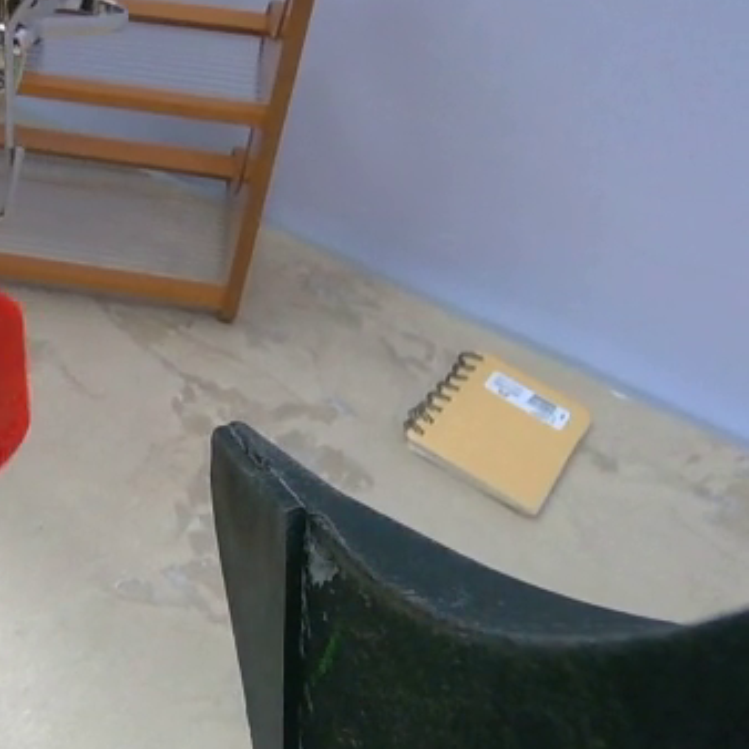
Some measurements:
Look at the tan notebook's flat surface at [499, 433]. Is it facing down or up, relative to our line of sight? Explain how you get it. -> Normal (right, down, forward): x=0.30, y=-0.68, z=-0.67
Result: Up
